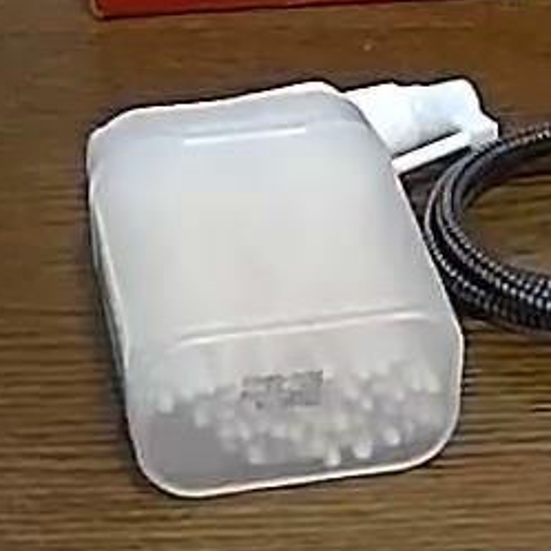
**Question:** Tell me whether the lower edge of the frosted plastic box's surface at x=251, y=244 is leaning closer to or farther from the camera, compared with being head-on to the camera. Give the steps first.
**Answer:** Normal (right, down, forward): x=0.05, y=-0.75, z=-0.66
Result: Closer to the camera.

